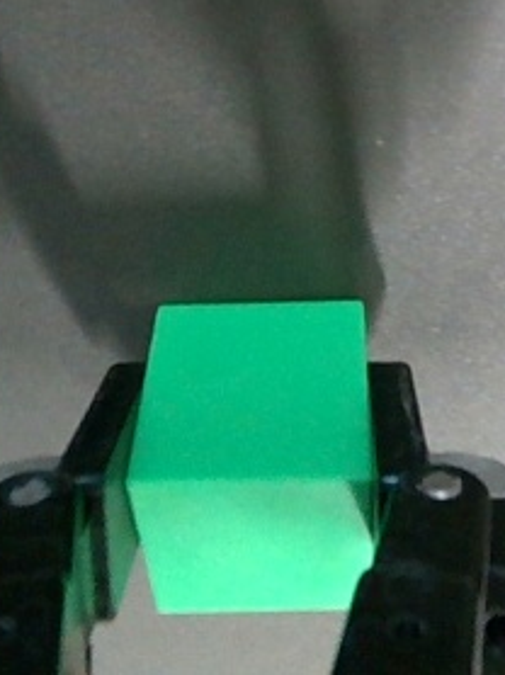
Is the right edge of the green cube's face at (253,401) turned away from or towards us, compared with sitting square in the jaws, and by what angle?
1° away from us.
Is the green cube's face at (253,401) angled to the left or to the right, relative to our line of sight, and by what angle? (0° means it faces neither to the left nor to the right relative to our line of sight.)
4° to the left.
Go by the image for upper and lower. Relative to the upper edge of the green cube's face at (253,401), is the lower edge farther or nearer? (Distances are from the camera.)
Nearer.
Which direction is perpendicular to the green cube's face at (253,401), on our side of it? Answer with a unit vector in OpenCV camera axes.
x=-0.05, y=-0.67, z=-0.74
